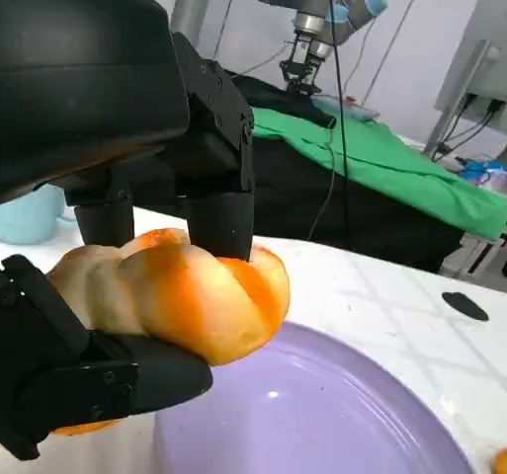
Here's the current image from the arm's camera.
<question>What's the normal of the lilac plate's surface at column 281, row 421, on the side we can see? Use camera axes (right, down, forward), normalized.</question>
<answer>x=0.35, y=-0.82, z=-0.45</answer>
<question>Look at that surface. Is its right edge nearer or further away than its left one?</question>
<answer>Further away</answer>
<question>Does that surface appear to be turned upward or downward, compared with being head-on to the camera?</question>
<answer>Up</answer>
